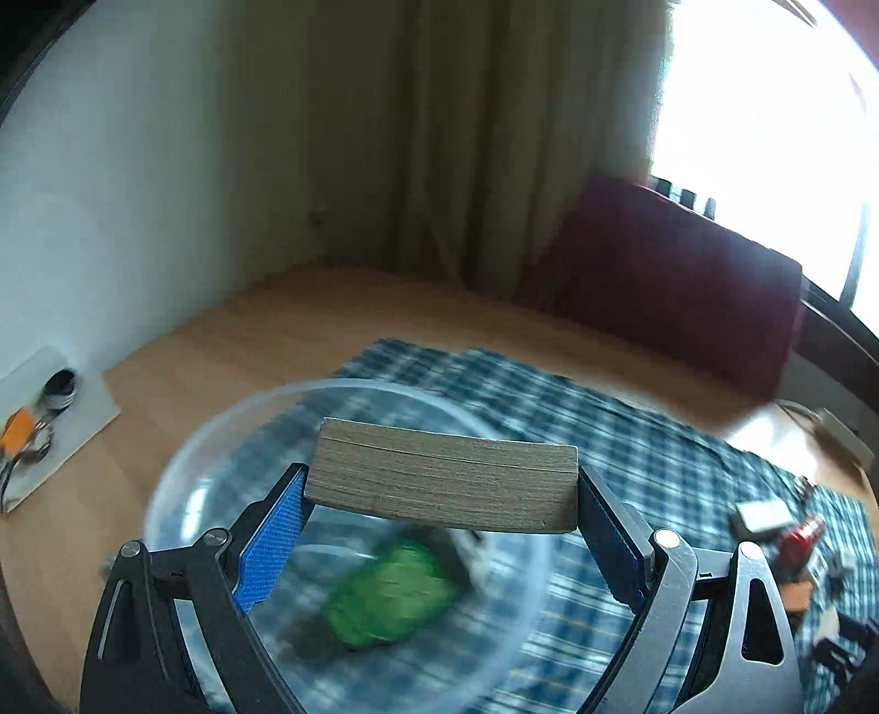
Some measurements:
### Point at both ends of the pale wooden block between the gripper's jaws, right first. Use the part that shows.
579,493 and 309,459

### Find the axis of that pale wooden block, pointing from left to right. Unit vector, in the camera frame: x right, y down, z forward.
[0.99, 0.11, -0.07]

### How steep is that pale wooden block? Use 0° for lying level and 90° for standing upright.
2°

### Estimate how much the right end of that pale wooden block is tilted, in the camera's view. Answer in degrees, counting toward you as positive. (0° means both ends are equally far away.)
1

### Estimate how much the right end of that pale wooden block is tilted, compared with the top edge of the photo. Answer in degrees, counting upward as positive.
-7

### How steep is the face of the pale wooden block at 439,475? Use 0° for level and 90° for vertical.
26°

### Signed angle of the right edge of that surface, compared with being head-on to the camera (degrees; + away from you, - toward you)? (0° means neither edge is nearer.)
0

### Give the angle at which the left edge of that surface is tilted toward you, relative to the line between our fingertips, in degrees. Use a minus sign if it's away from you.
-1

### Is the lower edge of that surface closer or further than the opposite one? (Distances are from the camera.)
Closer

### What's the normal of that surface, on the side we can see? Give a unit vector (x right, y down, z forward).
[0.00, -0.54, -0.84]

